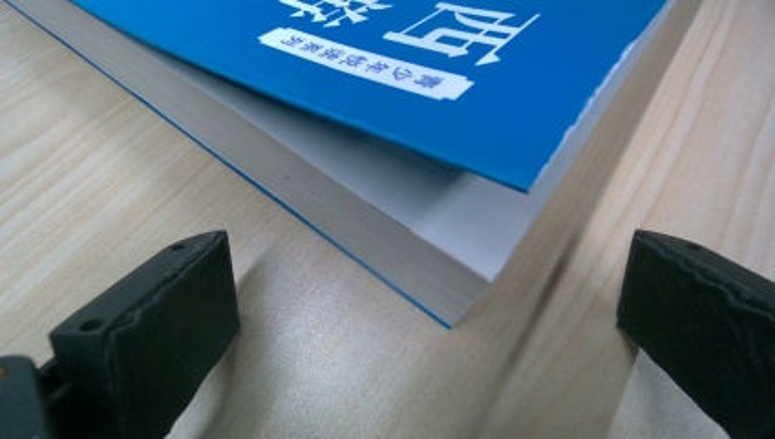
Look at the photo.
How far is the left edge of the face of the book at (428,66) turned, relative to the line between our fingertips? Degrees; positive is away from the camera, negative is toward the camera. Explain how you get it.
Normal (right, down, forward): x=-0.08, y=-0.66, z=-0.74
Line between the fingertips: x=1.00, y=0.00, z=0.00
Result: 5
